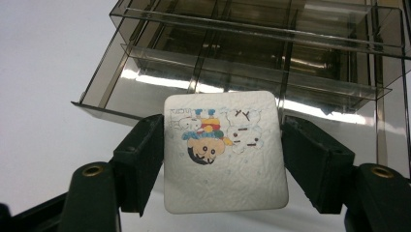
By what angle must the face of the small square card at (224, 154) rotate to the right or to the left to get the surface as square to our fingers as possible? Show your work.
Normal (right, down, forward): [-0.02, -0.24, -0.97]
Fingers: [-0.01, -0.31, 0.95]
Result: Turn it right by 2 deg
